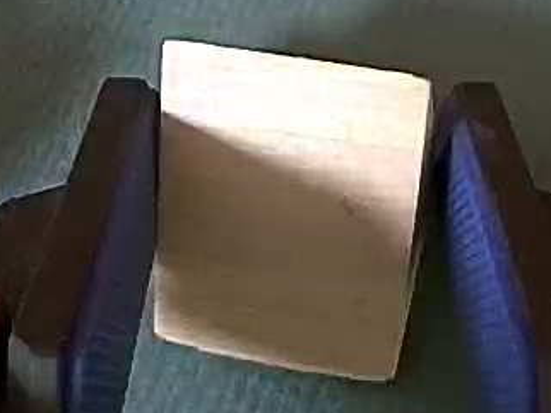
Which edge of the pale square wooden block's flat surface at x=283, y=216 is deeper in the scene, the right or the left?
Left.
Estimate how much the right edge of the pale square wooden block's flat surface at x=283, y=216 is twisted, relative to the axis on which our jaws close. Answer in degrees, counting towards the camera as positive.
14
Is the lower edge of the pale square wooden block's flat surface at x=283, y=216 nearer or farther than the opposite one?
Farther.
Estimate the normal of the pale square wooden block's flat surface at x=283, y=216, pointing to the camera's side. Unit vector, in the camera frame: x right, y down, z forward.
x=-0.26, y=0.42, z=-0.87
